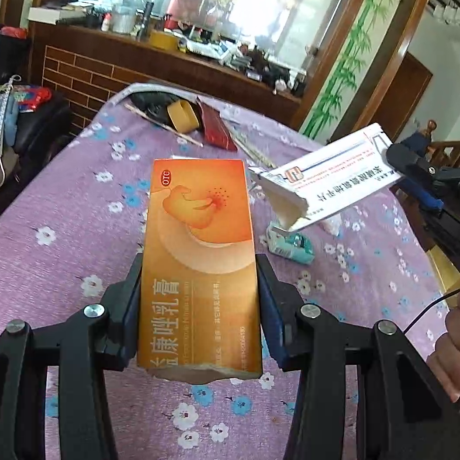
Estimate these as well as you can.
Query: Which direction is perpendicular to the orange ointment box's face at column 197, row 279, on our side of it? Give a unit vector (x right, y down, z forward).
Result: [0.12, -0.43, -0.90]
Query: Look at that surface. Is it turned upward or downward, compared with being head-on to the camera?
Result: Upward.
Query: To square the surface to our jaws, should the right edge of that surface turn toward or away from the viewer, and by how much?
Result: 0°.
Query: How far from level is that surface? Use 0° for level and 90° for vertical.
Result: 25°.
